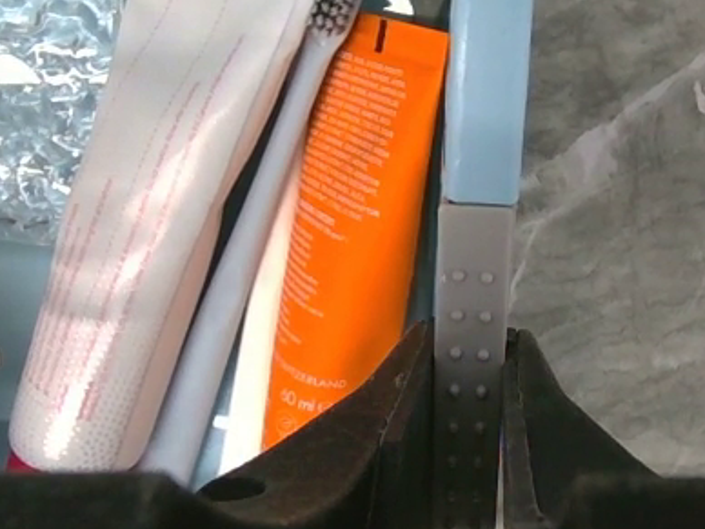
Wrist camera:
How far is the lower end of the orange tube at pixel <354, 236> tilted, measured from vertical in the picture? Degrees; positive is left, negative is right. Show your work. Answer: Ends: lower <302, 455>; upper <406, 21>
Result: 13
